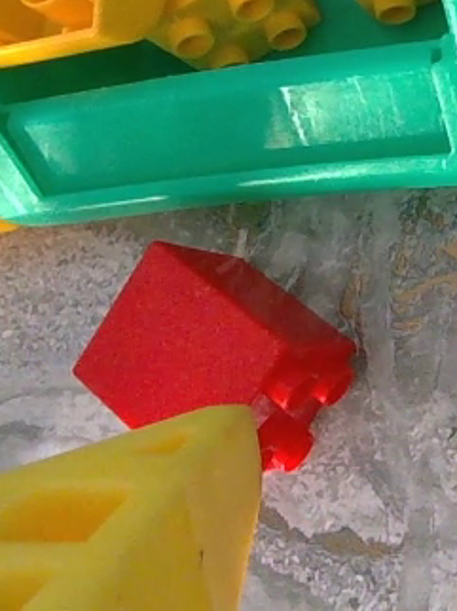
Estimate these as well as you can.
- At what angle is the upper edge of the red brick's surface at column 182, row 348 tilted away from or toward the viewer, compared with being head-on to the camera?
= away by 3 degrees
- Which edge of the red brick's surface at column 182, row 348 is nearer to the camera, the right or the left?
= right
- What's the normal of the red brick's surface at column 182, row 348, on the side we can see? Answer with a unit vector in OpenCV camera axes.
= (-0.50, -0.09, -0.86)
